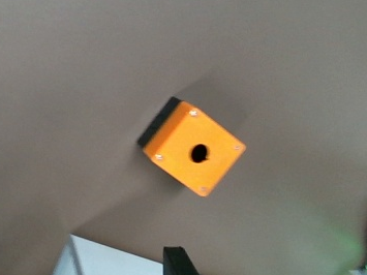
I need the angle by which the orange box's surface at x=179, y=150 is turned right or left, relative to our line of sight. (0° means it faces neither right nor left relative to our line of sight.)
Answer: right by 22 degrees
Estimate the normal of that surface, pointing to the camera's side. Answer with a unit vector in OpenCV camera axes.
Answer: (0.37, 0.29, -0.88)
